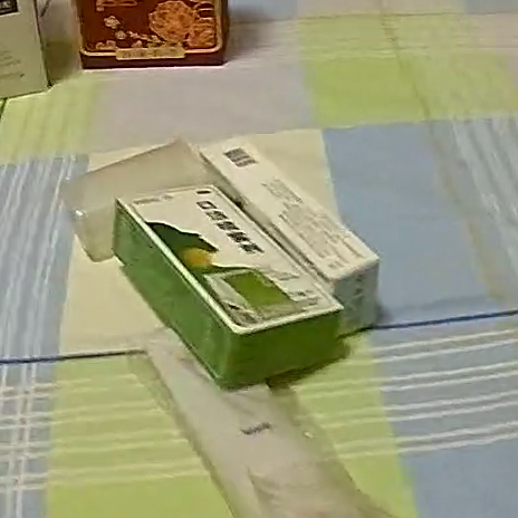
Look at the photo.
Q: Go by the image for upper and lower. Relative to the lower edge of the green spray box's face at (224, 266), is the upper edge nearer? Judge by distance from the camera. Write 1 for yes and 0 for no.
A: 0
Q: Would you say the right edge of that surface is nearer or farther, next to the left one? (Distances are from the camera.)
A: Farther
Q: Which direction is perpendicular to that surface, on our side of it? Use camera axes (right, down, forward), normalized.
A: x=0.17, y=-0.83, z=-0.54
